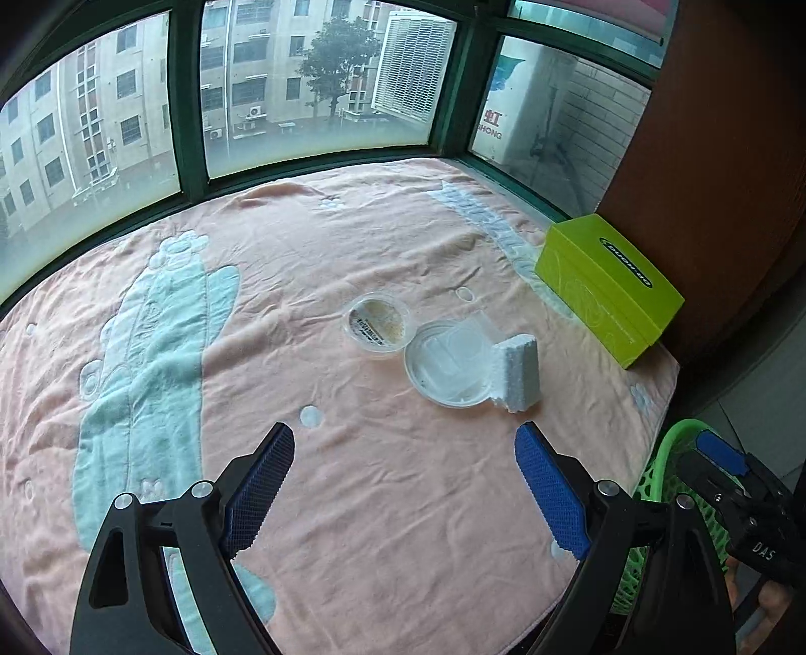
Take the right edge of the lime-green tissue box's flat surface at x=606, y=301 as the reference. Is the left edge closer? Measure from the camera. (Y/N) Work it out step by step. Normal (right, down, forward): [-0.86, 0.37, -0.35]
Result: N
